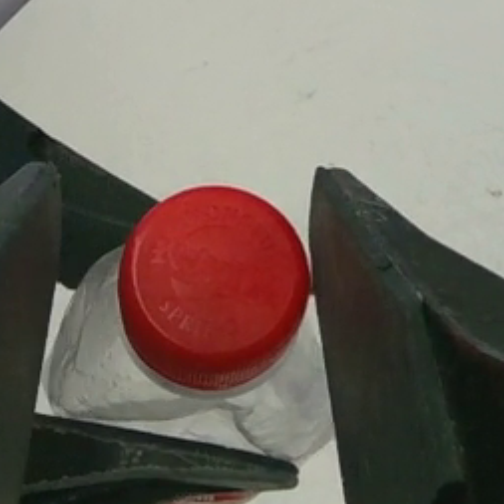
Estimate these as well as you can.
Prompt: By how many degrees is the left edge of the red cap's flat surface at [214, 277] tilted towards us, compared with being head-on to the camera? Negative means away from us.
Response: -2

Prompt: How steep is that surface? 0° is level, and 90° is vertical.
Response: 11°

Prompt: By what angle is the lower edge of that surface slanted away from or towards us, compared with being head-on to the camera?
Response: towards by 16°

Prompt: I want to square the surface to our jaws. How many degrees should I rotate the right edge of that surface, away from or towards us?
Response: turn it away from us by 3°

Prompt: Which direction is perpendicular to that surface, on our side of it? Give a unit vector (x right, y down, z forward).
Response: (0.01, -0.30, -0.95)

